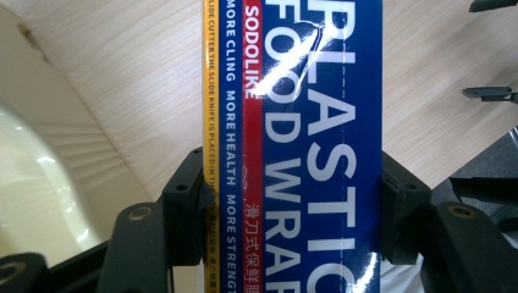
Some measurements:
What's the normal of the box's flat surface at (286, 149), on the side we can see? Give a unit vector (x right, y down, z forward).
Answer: (0.05, 0.01, -1.00)
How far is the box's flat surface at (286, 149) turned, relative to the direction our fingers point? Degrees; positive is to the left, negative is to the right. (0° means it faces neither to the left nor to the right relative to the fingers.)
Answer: -3
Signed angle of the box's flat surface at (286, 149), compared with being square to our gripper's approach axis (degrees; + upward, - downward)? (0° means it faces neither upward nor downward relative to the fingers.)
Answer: 17
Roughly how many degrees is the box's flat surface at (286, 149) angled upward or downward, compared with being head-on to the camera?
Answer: 1 degree down.
